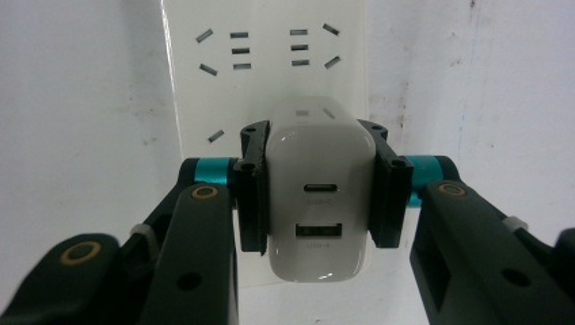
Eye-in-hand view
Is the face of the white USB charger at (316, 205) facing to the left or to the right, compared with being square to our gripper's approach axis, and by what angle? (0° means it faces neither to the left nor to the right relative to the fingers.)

0 degrees

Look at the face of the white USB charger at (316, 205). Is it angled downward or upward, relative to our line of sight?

Down

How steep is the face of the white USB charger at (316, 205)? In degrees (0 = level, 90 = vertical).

10 degrees

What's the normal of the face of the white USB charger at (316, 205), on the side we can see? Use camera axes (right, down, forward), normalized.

[0.01, 0.29, -0.96]

